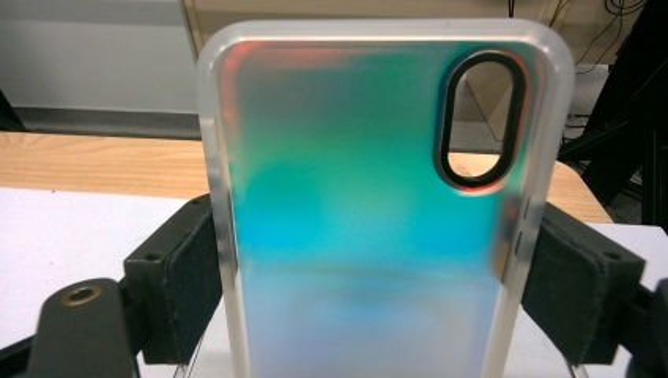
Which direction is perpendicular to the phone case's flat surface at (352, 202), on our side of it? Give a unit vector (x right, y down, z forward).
x=-0.01, y=0.39, z=-0.92
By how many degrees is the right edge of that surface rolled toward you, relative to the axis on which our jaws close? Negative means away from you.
1
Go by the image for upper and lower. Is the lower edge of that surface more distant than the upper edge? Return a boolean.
True
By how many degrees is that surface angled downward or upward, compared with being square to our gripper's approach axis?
Downward by 6 degrees.
